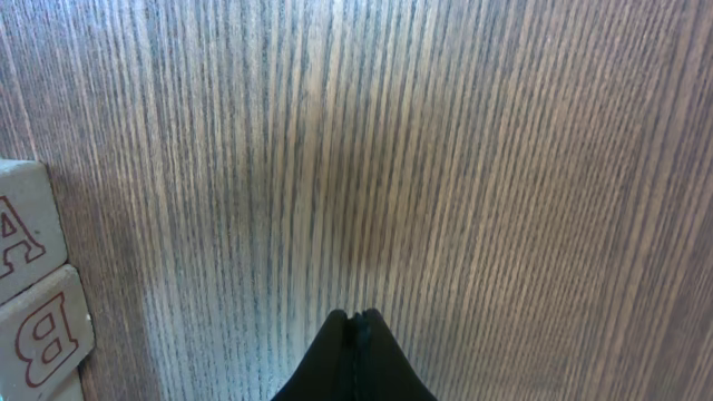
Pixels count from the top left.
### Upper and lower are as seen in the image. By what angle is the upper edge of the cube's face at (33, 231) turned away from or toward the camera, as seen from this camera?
0°

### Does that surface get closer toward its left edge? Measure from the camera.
yep

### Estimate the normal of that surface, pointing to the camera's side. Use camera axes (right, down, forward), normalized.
x=1.00, y=-0.02, z=0.05

